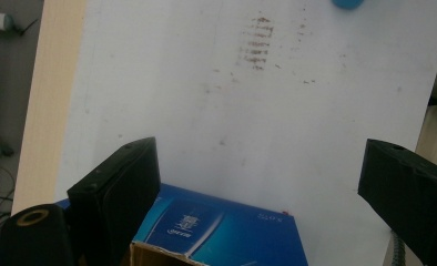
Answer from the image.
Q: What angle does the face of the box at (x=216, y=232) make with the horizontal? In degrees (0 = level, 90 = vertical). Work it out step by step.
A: Normal (right, down, forward): (0.21, -0.97, -0.07)
Up: (-0.18, 0.05, -0.98)
Result: 89°
